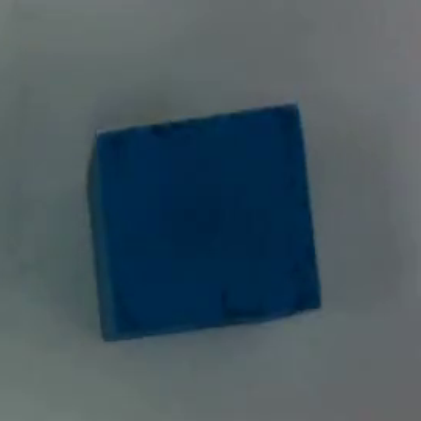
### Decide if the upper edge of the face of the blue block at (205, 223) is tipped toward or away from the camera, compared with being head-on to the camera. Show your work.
Normal (right, down, forward): [0.16, -0.22, -0.96]
Result: away

